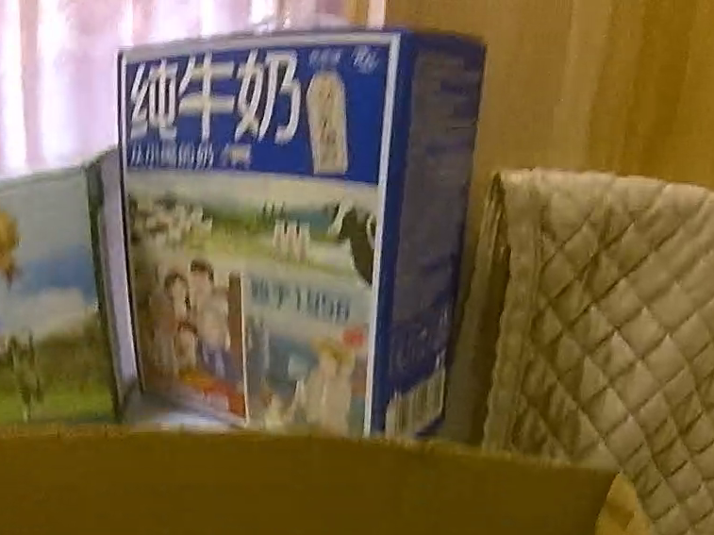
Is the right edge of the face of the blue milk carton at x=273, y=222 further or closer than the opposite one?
closer
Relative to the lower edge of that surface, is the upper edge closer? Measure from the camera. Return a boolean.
true
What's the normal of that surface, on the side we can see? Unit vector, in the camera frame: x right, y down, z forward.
(-0.54, 0.20, -0.81)
